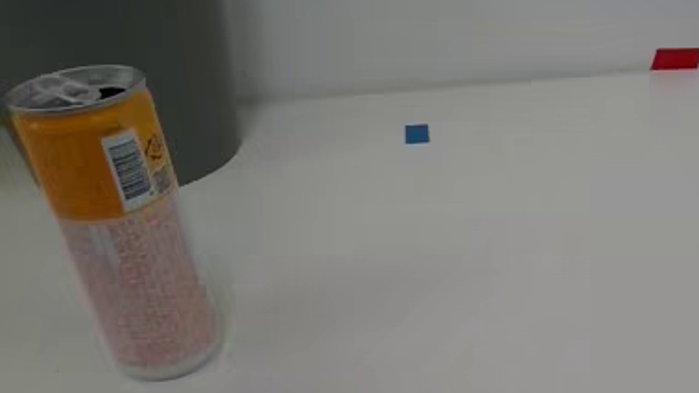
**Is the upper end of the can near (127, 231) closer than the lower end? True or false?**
True.

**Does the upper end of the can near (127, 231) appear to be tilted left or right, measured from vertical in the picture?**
Left.

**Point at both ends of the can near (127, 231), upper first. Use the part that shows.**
(65, 69) and (182, 375)

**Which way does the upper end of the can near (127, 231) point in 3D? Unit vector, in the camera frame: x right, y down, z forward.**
[-0.13, -0.88, -0.45]

